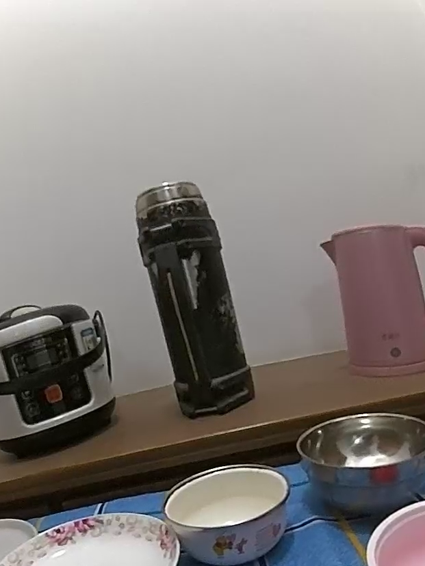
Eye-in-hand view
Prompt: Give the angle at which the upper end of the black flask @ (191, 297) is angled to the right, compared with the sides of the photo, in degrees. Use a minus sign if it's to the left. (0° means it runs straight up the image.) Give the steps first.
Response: Ends: upper (165, 183); lower (215, 414)
Result: -12

